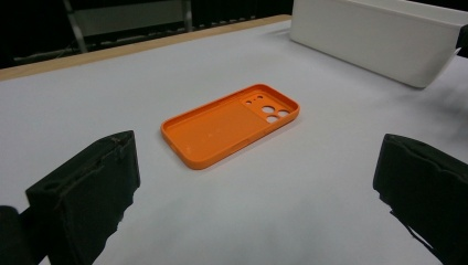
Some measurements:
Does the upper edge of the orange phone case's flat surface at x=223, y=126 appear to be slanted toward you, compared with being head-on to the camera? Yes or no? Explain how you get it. Normal (right, down, forward): [0.05, -0.74, -0.67]
Result: no
